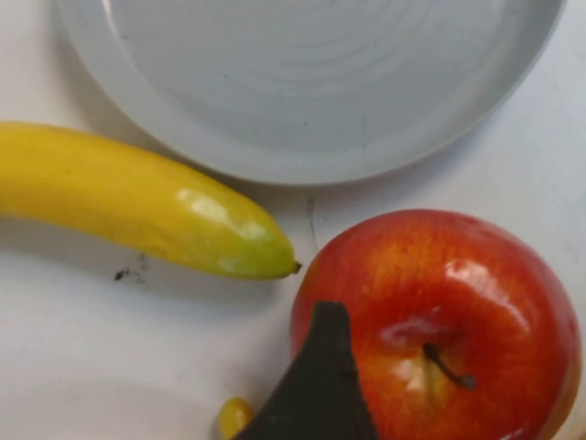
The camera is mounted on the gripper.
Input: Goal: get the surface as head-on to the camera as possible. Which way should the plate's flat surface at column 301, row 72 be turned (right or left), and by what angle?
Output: Turn it 8° right.
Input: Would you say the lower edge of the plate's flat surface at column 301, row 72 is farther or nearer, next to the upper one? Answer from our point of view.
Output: Nearer.
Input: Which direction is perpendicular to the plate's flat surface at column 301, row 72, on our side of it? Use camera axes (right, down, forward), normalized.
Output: x=-0.15, y=-0.08, z=-0.98
